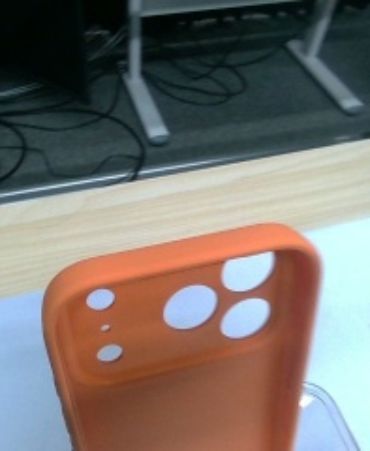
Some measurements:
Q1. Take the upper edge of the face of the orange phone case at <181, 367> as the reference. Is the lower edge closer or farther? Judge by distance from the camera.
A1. farther

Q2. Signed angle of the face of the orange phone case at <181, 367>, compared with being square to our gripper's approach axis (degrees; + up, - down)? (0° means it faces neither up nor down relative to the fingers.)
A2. -6

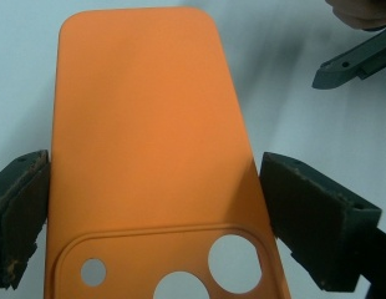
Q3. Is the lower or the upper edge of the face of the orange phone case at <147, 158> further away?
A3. upper

